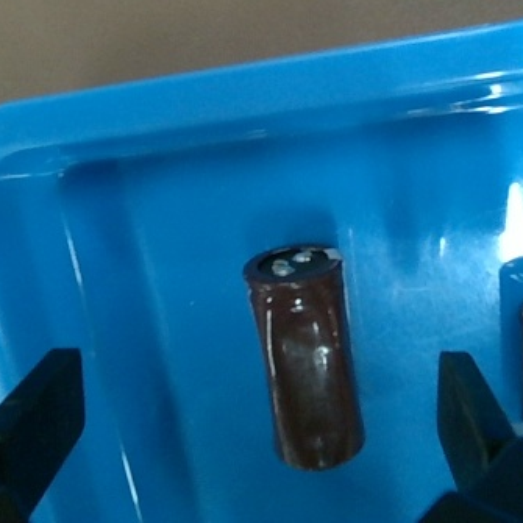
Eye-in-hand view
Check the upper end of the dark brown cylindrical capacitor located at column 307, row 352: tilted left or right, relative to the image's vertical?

left

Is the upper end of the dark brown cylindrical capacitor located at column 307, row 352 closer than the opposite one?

yes

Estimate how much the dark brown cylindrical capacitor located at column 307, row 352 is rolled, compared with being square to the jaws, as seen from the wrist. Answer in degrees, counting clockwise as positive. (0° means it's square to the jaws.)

-7

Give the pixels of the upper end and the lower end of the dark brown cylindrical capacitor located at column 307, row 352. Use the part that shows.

column 291, row 246 and column 325, row 468

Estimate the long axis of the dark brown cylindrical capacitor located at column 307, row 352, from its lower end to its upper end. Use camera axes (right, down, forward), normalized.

x=-0.16, y=-0.94, z=-0.31

